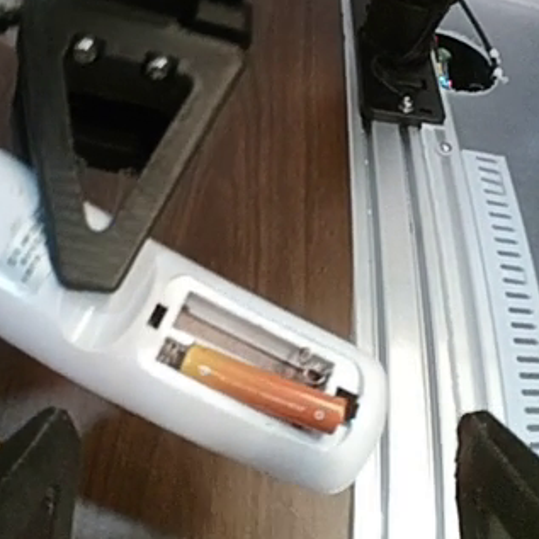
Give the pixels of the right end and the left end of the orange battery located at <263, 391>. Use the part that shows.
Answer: <343, 424> and <184, 355>
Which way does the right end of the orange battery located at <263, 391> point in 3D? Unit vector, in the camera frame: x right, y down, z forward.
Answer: [0.91, 0.41, -0.03]
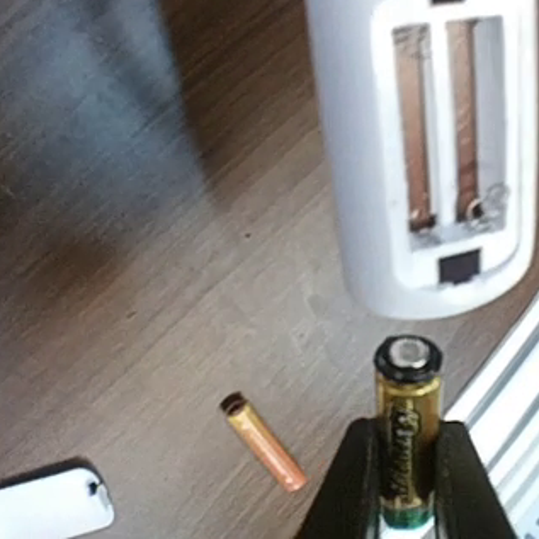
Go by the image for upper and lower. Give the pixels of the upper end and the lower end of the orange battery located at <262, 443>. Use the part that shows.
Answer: <226, 397> and <300, 488>
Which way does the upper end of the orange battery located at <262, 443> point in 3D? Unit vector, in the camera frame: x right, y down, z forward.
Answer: [-0.50, -0.82, -0.29]
